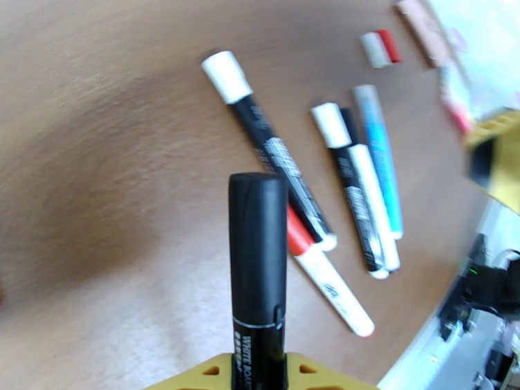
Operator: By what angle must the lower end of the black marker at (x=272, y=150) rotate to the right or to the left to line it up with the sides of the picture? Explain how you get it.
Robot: Ends: lower (x=330, y=250); upper (x=211, y=55)
Result: turn it left by 31°
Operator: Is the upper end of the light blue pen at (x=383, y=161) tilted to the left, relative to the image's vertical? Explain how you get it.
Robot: Ends: upper (x=363, y=85); lower (x=397, y=239)
Result: yes
